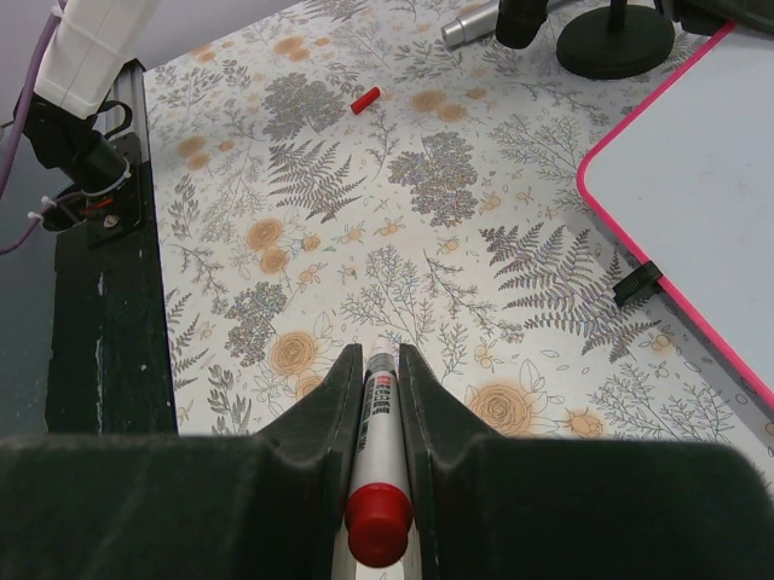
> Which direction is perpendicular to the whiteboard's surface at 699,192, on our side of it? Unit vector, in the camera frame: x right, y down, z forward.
(-0.74, -0.21, -0.64)
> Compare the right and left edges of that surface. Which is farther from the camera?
The left edge.
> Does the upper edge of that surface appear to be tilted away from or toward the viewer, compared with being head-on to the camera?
Away from the viewer.
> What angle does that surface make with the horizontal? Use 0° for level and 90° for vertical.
37°.
